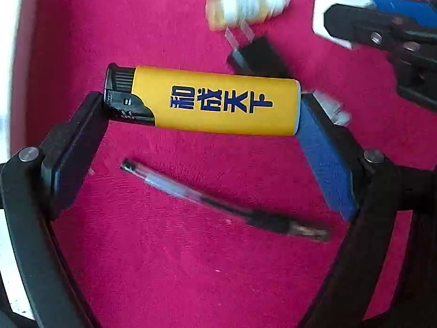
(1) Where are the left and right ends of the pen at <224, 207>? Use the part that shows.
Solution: <121, 163> and <331, 235>
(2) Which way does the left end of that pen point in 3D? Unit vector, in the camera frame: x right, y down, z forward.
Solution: (-0.91, -0.38, -0.16)
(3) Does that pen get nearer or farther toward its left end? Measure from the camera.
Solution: nearer
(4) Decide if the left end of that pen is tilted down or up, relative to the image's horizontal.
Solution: up
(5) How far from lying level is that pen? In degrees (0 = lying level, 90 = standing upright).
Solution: 1°
